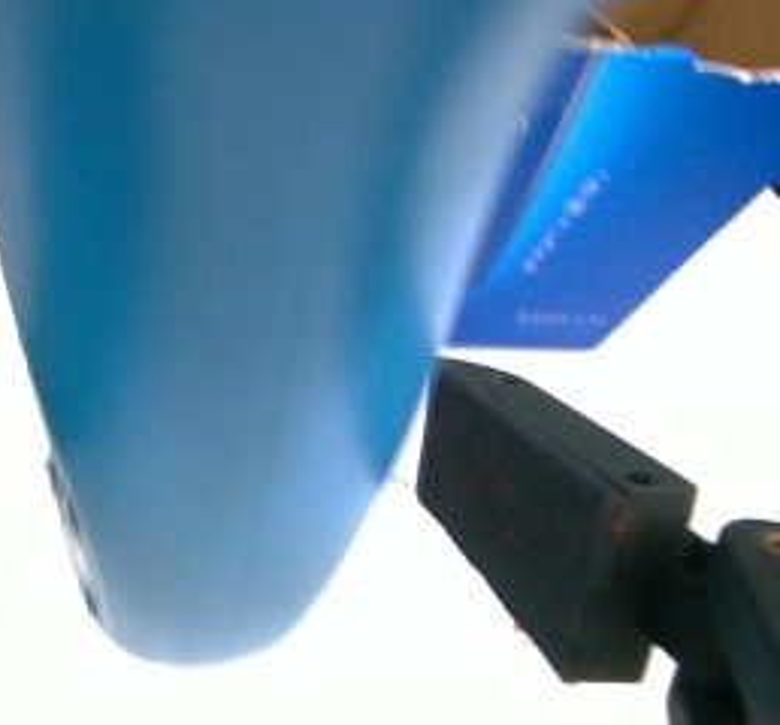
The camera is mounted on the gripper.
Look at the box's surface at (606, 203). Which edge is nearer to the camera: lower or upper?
Upper.
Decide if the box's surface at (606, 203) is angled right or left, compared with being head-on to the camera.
Right.
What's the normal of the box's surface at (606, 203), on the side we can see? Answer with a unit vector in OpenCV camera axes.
(0.21, 0.81, -0.55)
